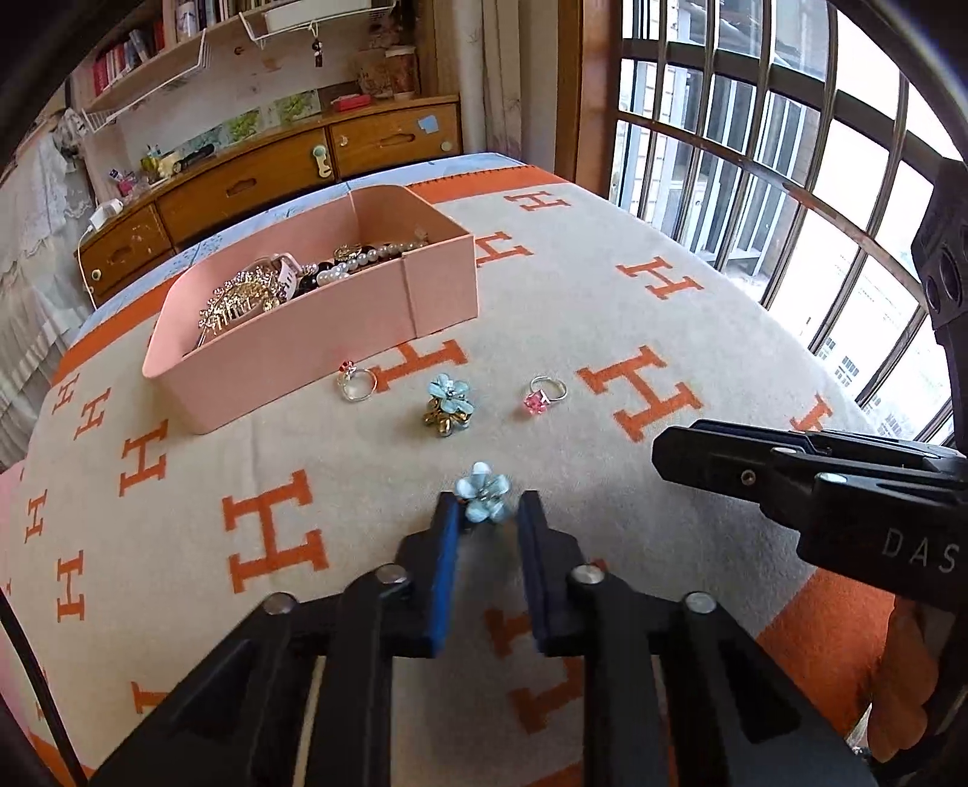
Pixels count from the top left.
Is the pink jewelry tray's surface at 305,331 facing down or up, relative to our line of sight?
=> down
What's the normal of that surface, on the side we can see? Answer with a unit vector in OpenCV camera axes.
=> x=0.47, y=0.65, z=-0.59
